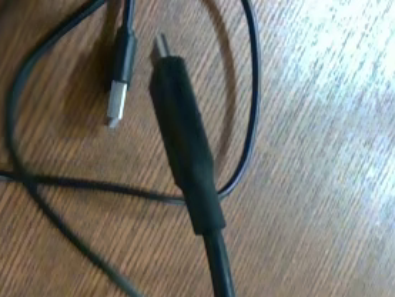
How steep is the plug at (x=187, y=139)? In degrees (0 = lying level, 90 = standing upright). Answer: 20°.
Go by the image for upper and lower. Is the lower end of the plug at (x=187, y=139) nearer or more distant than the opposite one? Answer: Nearer.
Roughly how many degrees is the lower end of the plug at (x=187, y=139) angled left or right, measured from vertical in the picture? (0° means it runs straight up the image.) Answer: Right by 15°.
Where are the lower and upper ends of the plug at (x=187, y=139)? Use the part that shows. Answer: (x=212, y=232) and (x=159, y=35)
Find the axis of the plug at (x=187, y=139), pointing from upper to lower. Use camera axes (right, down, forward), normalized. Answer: x=0.24, y=0.91, z=-0.33
